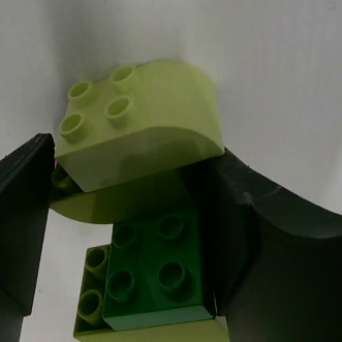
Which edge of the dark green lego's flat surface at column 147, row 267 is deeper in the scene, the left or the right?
the left edge

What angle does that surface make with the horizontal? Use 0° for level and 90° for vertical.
88°

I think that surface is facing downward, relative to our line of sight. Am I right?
no

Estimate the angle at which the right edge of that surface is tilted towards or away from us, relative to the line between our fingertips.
25° towards us

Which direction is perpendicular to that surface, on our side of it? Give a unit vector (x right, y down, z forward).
x=-0.37, y=-0.56, z=-0.74

